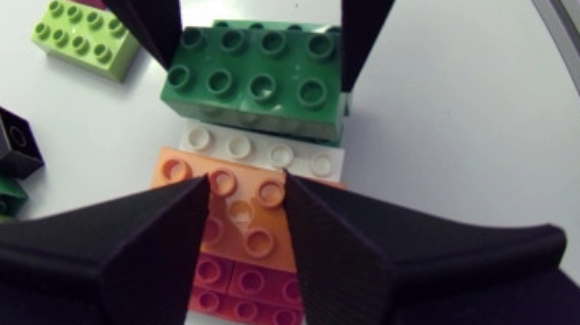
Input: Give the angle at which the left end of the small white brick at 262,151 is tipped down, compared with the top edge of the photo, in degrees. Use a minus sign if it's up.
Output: -12
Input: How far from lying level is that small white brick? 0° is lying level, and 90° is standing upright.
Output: 1 degree.
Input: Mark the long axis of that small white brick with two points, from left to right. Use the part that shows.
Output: 182,133 and 342,167
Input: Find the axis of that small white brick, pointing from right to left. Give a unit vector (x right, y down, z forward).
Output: (-0.98, -0.20, 0.00)
